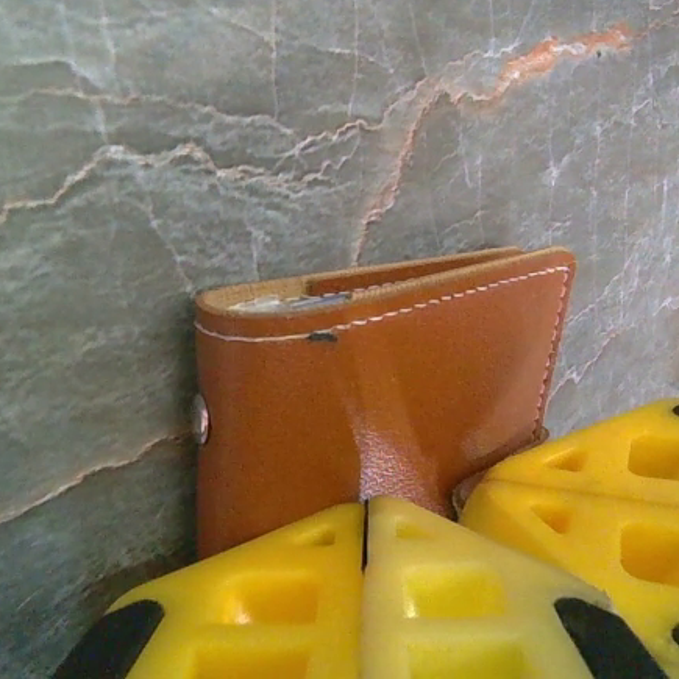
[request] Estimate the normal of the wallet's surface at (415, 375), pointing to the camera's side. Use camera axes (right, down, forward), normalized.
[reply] (0.65, 0.28, -0.70)
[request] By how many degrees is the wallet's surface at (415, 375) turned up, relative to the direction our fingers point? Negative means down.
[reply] 5
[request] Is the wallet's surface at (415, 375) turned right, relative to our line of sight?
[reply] yes
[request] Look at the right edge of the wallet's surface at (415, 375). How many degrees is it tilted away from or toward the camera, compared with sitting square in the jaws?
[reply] away by 44 deg
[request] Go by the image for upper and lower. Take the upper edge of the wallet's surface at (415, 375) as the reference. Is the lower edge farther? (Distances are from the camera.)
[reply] yes
